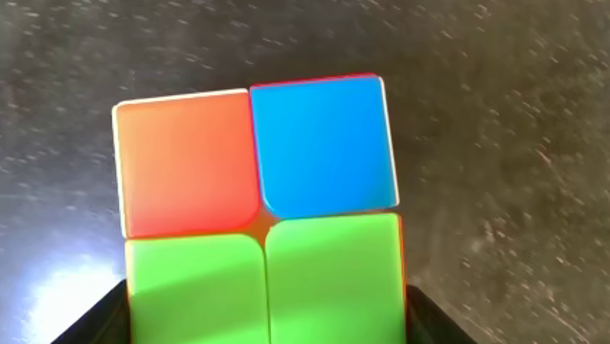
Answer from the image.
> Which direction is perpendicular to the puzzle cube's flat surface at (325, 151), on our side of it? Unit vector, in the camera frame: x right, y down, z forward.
(0.08, -0.08, -0.99)
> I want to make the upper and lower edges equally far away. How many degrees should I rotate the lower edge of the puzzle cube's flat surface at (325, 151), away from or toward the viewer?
turn it 7° away from the viewer
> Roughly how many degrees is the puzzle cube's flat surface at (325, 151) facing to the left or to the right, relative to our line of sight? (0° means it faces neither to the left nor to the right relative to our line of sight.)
7° right
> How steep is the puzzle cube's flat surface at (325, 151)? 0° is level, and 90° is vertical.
5°
